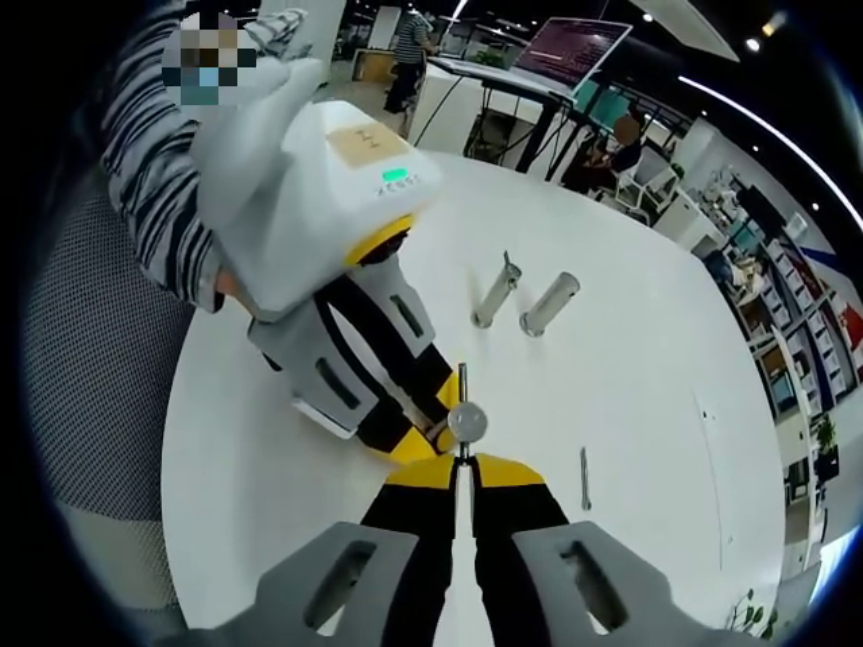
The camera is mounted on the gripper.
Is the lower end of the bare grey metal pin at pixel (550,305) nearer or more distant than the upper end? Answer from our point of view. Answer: More distant
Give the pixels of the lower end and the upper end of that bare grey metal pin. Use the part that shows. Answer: (525,332) and (574,277)
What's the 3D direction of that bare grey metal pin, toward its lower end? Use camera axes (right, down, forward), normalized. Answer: [-0.24, 0.55, 0.80]
